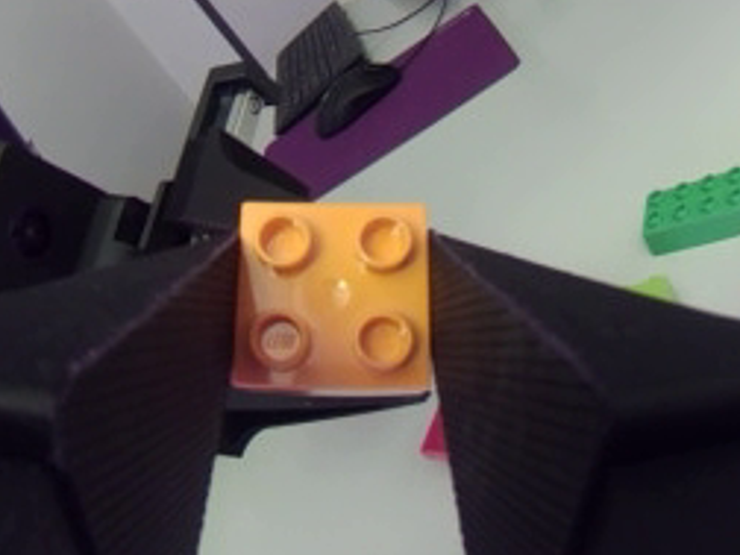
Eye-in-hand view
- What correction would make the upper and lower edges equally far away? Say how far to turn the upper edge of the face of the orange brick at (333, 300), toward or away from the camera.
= turn it away from the camera by 3 degrees
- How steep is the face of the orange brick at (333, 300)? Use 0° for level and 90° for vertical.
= 63 degrees
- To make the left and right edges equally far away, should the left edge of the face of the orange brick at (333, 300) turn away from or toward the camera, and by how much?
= 0 degrees
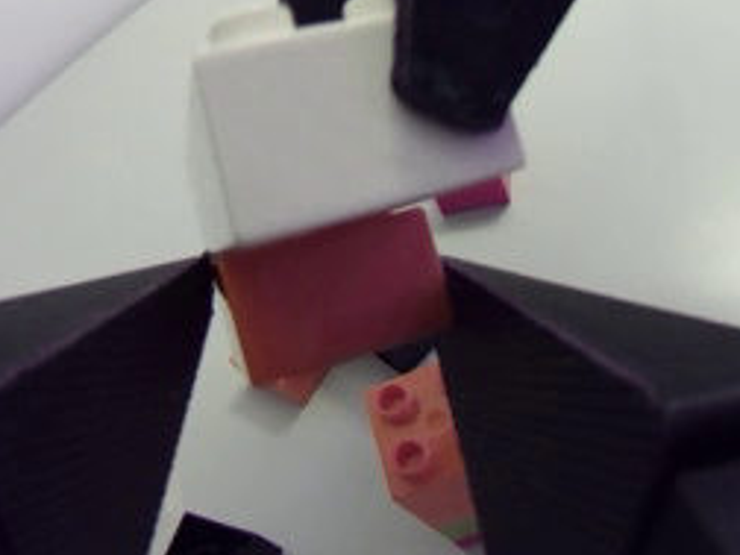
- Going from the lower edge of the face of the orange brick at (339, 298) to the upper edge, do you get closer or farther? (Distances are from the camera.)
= closer
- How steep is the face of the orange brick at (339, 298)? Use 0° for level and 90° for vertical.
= 62 degrees
